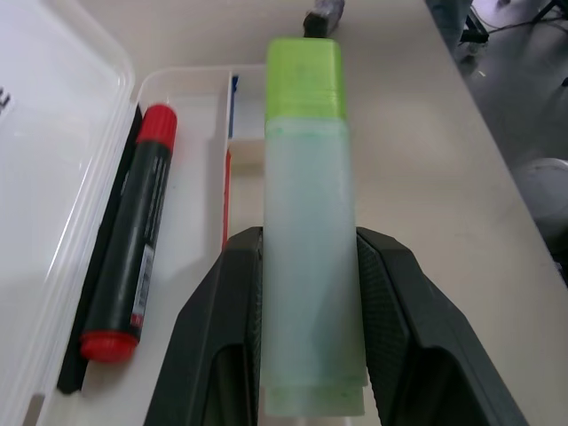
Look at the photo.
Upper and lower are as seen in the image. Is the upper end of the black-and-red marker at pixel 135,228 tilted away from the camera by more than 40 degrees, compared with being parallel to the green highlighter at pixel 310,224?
No
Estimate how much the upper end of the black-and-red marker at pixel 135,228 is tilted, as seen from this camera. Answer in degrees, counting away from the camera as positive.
39
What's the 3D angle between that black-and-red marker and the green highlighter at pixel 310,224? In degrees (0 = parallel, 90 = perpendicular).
17 degrees
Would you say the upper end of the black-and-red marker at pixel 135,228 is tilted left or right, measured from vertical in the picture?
Right
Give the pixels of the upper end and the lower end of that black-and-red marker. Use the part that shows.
162,104 and 107,362
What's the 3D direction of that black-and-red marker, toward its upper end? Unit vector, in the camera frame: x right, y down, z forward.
[-0.08, -0.79, 0.61]
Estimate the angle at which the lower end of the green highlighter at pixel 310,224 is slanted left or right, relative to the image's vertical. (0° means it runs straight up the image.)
1 degree right
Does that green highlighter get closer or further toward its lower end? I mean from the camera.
Closer
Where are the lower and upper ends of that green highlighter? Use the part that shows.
313,416 and 306,38
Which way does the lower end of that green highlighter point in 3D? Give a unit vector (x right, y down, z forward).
[-0.01, 0.93, -0.36]
